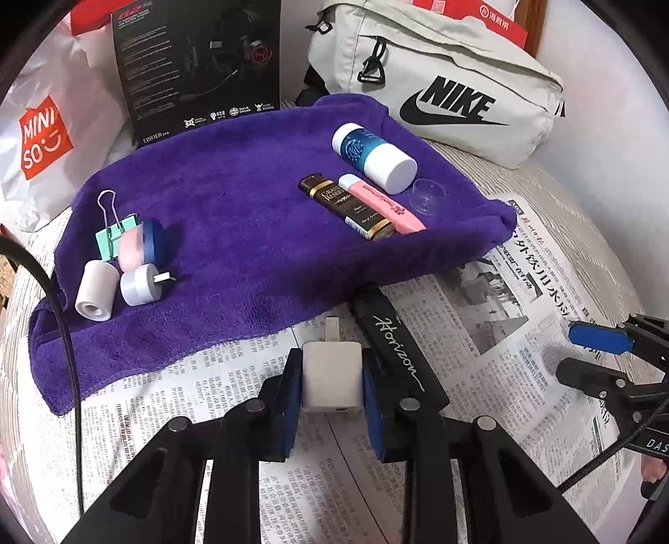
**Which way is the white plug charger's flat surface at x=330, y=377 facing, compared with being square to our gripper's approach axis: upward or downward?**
Up

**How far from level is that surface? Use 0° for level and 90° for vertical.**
11 degrees

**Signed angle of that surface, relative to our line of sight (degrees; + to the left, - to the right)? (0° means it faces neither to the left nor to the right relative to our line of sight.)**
-1

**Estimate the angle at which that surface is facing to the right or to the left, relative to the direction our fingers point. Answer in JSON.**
{"direction": "none", "degrees": 0}

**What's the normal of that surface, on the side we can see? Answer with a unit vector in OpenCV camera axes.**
[0.03, -0.42, -0.91]

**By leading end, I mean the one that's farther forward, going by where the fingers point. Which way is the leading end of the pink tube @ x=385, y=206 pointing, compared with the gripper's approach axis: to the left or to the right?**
Left

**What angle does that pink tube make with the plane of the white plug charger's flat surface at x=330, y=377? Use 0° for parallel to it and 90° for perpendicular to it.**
5 degrees

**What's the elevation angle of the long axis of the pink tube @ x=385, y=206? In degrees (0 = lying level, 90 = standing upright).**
2 degrees

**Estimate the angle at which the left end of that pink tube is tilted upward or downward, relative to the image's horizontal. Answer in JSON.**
{"direction": "up", "degrees": 37}

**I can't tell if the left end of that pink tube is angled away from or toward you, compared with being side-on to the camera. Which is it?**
Away

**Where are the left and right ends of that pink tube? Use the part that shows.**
x=349, y=180 and x=421, y=234

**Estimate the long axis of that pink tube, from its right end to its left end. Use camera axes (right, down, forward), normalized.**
[-0.66, -0.65, 0.38]

